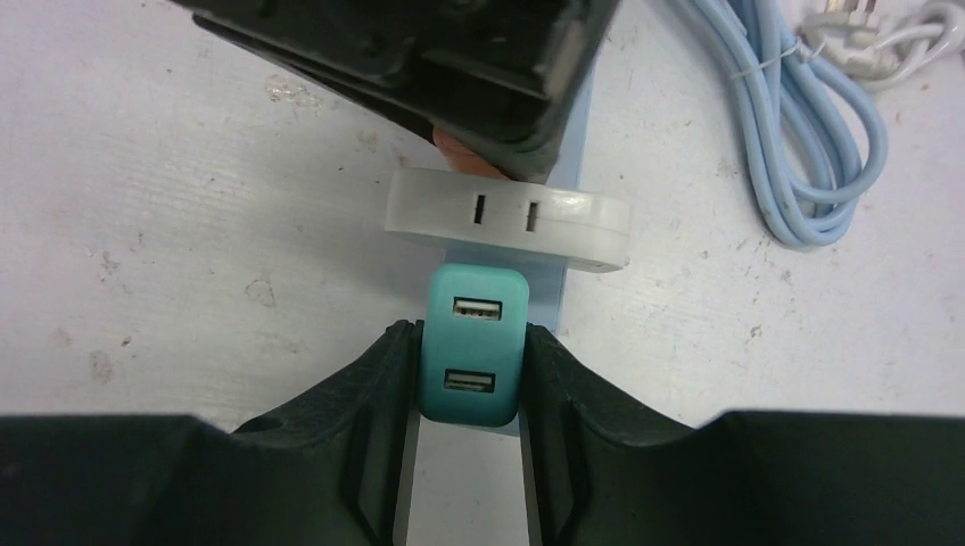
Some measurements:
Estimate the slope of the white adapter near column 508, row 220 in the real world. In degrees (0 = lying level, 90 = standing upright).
15 degrees
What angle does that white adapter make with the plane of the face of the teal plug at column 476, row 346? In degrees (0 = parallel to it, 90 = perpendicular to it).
1 degree
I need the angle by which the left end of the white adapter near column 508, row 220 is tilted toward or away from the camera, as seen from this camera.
0 degrees
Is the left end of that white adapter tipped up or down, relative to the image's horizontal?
up
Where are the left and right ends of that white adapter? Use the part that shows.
column 389, row 195 and column 629, row 245
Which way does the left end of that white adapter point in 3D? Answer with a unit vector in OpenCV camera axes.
[-0.98, -0.21, 0.03]
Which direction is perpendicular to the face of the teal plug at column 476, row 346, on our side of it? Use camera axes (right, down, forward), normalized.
[-0.01, -0.01, -1.00]
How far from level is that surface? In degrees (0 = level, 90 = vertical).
15 degrees
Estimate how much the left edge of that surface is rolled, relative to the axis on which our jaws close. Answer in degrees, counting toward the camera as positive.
-1
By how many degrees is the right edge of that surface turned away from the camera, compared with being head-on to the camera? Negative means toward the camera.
-1
